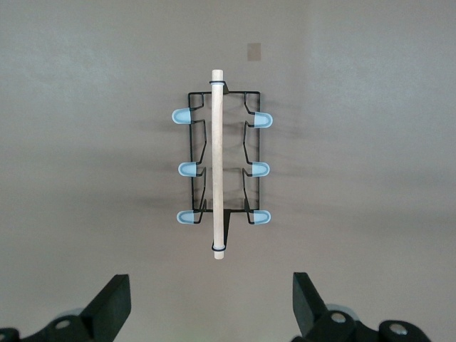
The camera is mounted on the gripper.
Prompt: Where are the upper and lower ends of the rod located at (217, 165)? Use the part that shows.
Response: (217, 70) and (218, 259)

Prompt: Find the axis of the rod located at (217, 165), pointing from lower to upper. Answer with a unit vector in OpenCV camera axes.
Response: x=0.00, y=-0.98, z=-0.22

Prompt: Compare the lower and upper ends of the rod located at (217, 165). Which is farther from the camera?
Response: Lower.

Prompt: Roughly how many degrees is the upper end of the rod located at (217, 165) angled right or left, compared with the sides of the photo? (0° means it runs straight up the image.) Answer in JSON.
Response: {"direction": "none", "degrees": 0}

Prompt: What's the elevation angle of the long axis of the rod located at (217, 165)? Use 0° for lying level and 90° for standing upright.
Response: 1 degree.

